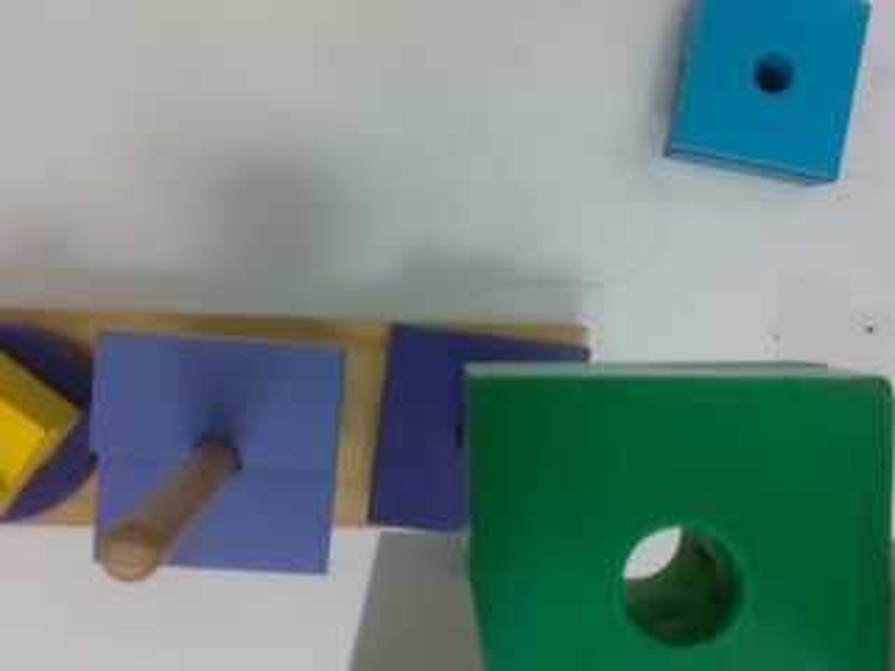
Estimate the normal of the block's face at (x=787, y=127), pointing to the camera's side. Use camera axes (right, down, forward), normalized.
[0.04, 0.09, -0.99]
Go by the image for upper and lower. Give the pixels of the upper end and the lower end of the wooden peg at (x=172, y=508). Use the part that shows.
(x=229, y=445) and (x=111, y=575)
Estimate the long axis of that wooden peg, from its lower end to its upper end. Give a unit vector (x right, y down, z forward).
[-0.05, -0.09, 0.99]
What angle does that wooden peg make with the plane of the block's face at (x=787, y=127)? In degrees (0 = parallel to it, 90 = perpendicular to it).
89 degrees
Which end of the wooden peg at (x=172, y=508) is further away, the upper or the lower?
Upper
